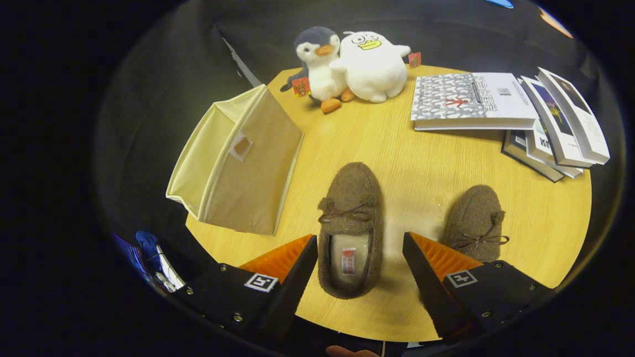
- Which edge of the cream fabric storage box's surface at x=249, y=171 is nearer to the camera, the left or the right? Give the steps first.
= Normal (right, down, forward): [0.90, 0.09, -0.42]
Result: The left edge.
